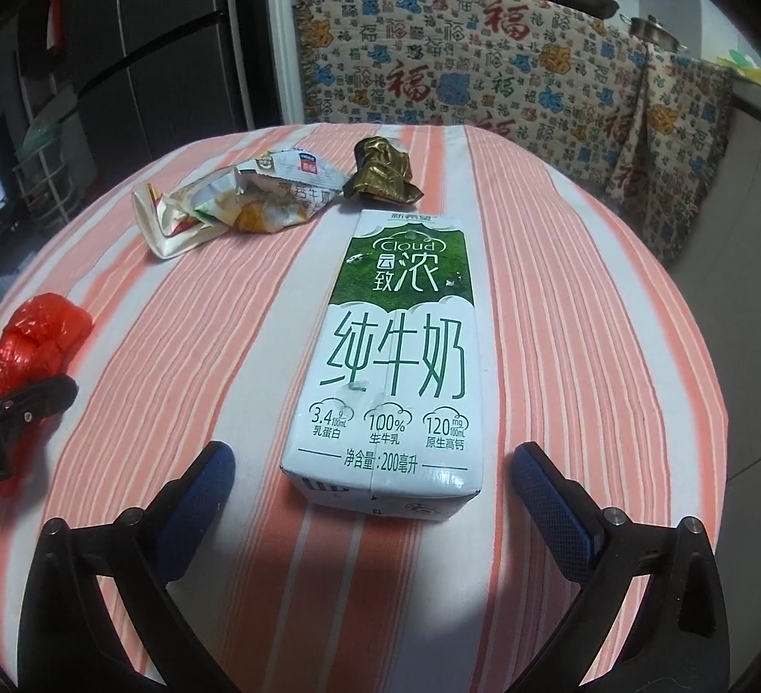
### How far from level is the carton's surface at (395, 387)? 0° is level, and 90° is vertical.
4 degrees

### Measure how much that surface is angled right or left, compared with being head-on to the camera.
right by 2 degrees

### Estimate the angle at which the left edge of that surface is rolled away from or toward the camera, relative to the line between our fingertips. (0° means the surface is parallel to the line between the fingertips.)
away by 2 degrees

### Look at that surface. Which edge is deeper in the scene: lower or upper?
upper

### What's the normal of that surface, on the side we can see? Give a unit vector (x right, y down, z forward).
[0.00, -0.55, -0.83]

